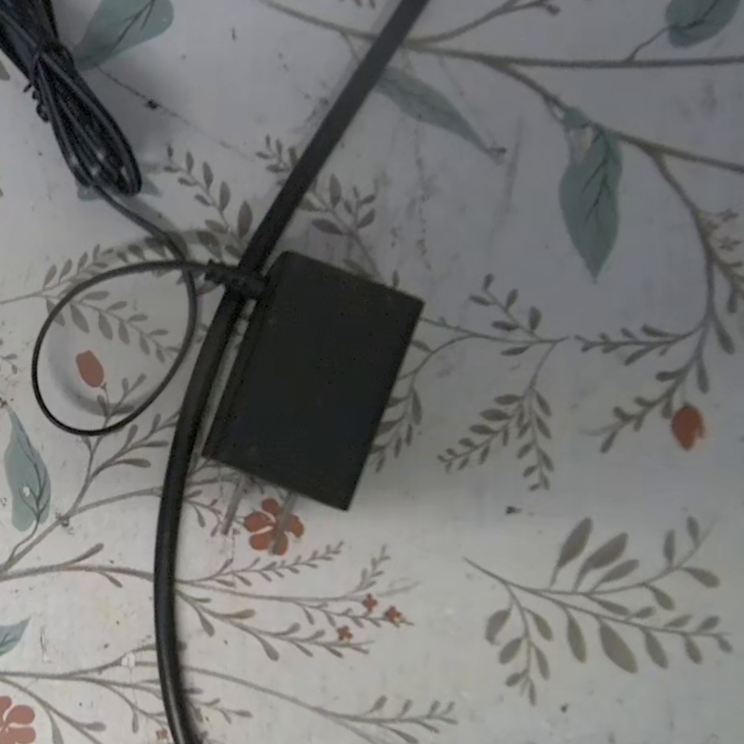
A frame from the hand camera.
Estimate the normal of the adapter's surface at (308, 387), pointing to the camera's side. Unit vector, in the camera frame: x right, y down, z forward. (0.33, -0.10, -0.94)
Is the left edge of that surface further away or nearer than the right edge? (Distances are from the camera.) nearer
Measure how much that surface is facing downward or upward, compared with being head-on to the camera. 5 deg upward
